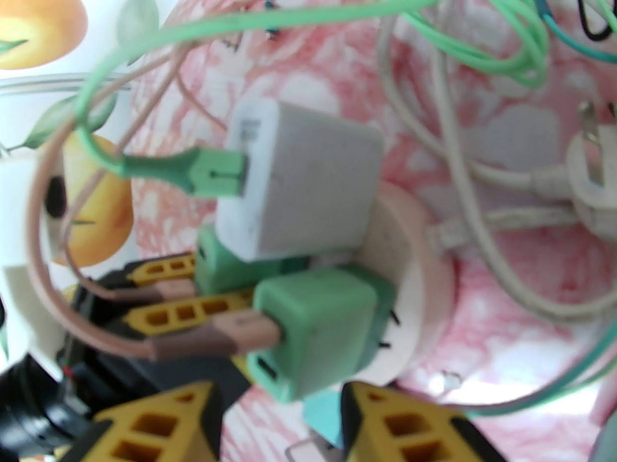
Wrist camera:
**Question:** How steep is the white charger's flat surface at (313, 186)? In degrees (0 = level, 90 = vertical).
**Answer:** 85°.

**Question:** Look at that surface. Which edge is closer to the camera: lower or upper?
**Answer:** The upper edge.

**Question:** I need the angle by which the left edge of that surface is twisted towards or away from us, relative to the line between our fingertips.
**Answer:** 32° towards us.

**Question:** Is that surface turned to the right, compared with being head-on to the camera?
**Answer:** Yes.

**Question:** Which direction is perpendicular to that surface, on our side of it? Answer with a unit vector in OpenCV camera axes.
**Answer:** x=0.59, y=0.32, z=-0.74

